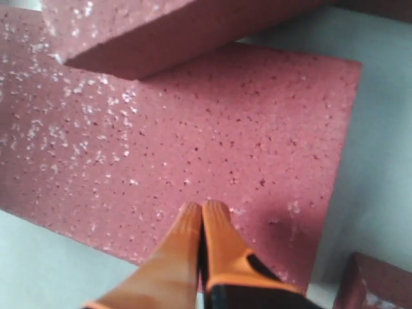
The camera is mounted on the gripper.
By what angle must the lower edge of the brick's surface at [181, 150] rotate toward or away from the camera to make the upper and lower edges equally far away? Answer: turn it toward the camera by 5 degrees
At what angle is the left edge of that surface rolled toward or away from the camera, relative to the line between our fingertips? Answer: away by 18 degrees
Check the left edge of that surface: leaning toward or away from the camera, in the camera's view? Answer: away
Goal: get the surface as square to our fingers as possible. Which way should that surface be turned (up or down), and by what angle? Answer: turn it down by 17 degrees
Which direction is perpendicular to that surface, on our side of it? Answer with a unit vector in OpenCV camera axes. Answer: [-0.30, 0.09, -0.95]
